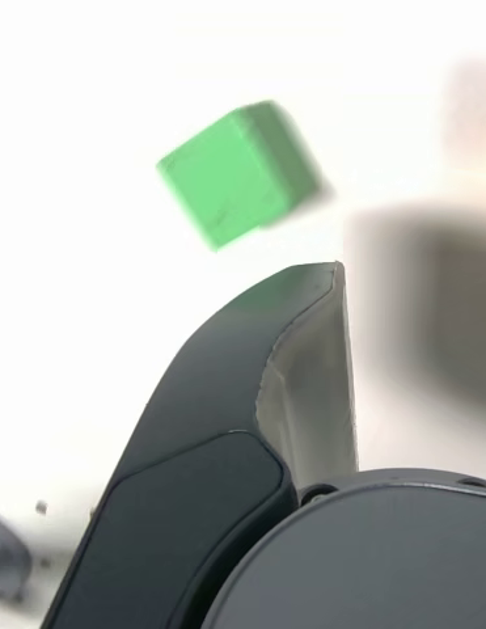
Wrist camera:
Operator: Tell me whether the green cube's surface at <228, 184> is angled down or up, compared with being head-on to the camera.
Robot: Down
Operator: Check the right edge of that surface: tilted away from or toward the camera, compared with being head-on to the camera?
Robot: Toward the camera
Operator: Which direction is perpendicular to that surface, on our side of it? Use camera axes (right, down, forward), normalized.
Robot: [-0.32, 0.43, -0.85]
